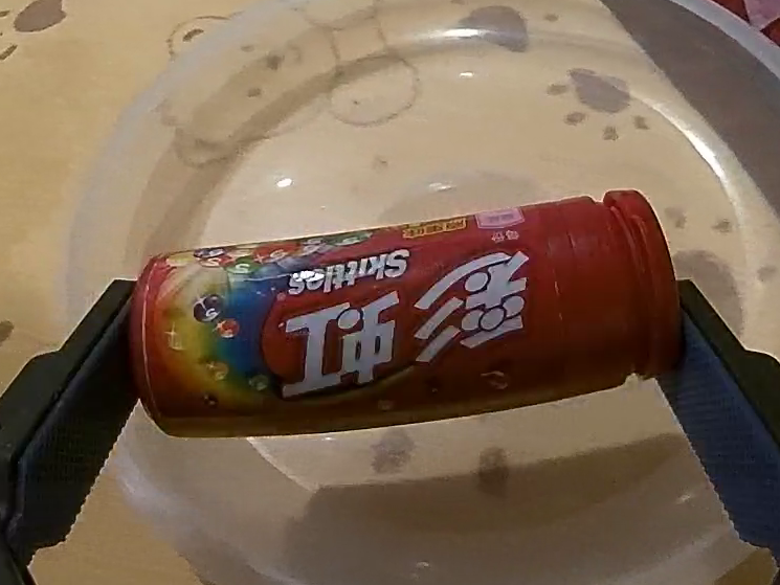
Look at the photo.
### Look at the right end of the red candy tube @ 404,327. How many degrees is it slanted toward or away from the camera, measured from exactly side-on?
1° toward

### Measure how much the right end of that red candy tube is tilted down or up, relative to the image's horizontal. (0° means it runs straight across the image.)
8° up

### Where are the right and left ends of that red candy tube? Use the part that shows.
674,277 and 130,351

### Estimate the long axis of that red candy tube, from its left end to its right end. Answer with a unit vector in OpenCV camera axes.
(0.99, -0.14, -0.03)

